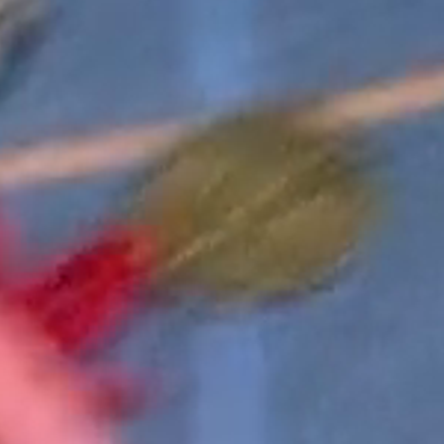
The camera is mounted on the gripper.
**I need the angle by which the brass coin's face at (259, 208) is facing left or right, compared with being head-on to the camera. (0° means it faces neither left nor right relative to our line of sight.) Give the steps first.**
Normal (right, down, forward): [-0.21, -0.57, -0.80]
Result: 14° left

